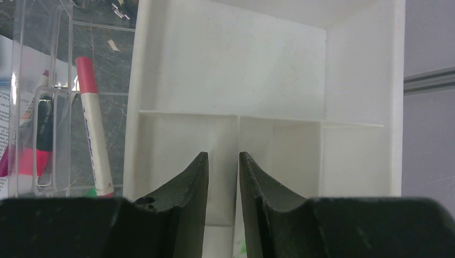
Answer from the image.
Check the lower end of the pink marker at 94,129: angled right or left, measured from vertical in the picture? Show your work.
Ends: lower 106,197; upper 82,57
Result: Right.

